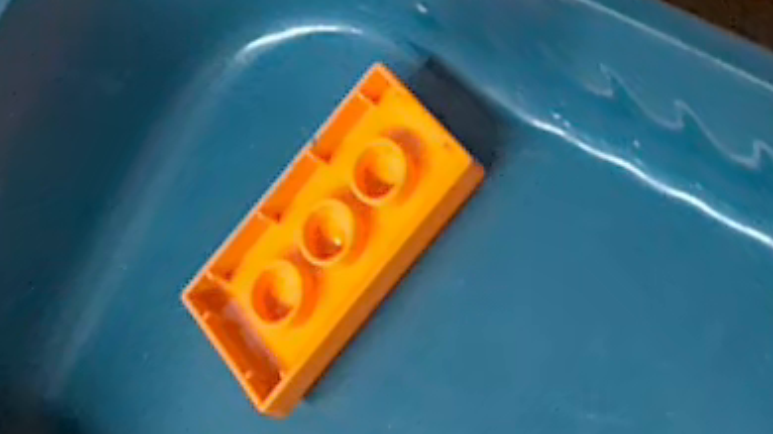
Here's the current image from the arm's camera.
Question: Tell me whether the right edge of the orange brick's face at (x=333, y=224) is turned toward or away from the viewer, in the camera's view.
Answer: Toward

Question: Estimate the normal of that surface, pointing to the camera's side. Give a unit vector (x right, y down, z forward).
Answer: x=-0.42, y=-0.23, z=-0.88

